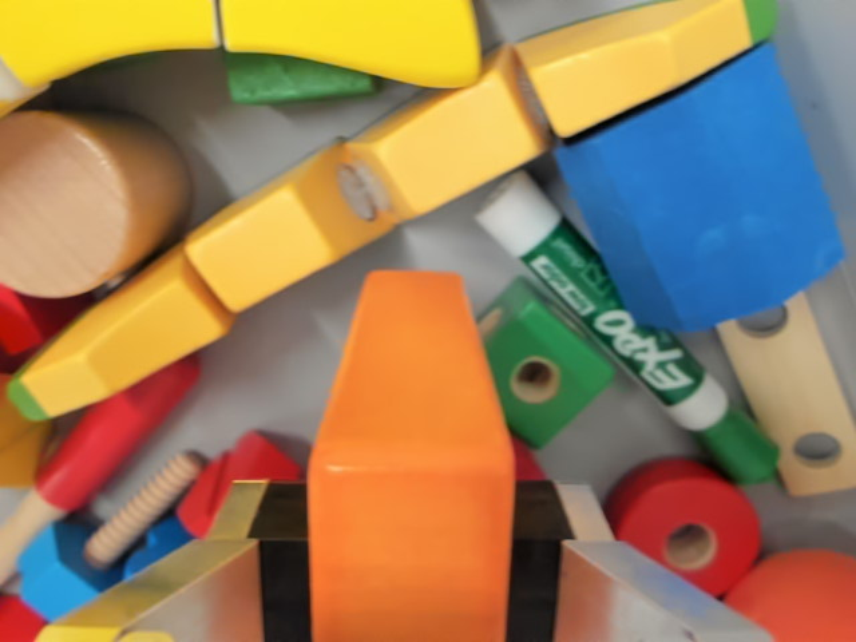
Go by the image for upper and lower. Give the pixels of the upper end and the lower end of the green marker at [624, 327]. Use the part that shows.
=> [497, 189] and [766, 482]
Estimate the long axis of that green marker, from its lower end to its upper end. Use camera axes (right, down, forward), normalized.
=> (-0.69, -0.69, -0.21)
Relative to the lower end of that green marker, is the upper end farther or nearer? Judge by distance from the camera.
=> Nearer
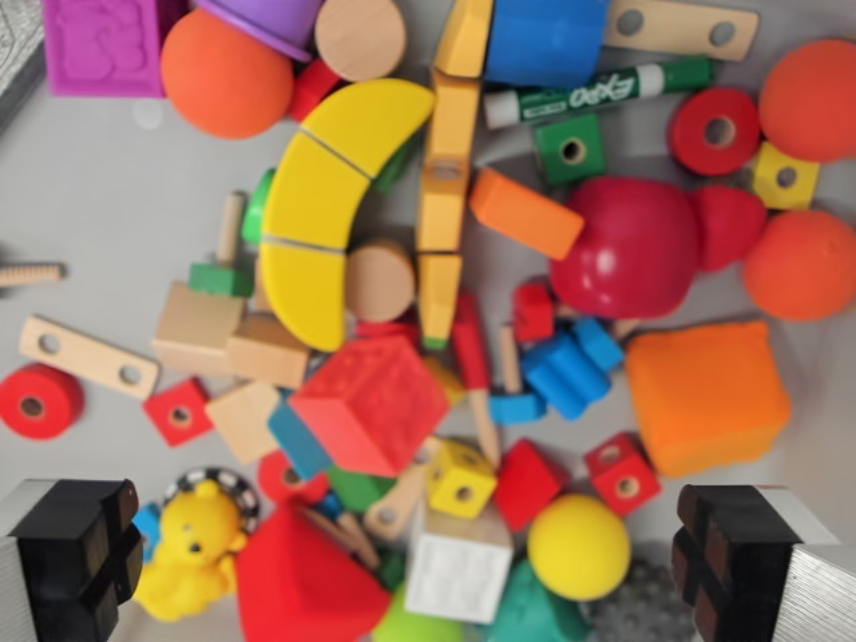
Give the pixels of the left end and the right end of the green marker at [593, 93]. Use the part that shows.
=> [486, 115] and [711, 68]
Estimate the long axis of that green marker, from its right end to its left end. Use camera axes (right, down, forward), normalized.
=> (-0.98, 0.19, 0.06)
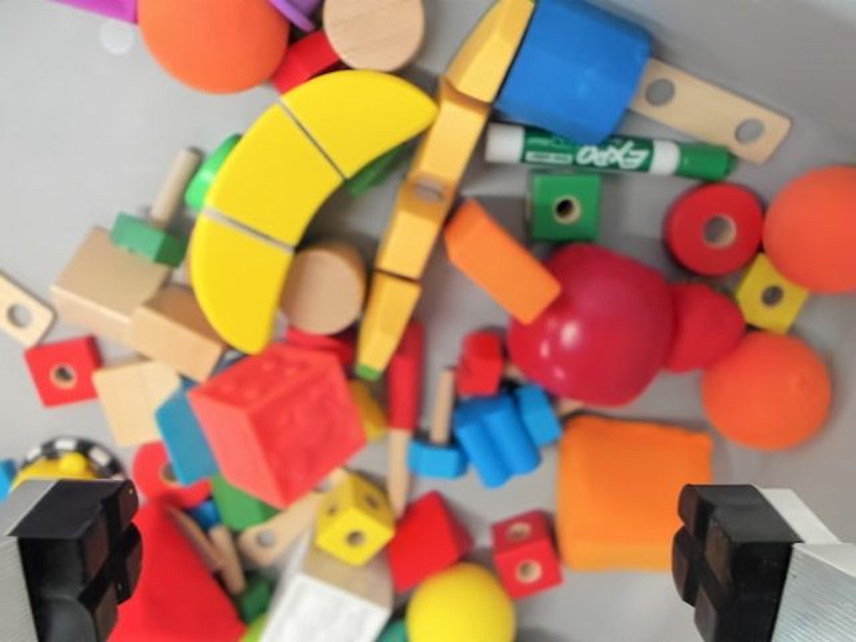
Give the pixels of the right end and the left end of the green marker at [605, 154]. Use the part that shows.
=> [733, 165] and [486, 144]
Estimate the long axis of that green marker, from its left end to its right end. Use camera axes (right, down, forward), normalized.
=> (1.00, 0.08, 0.02)
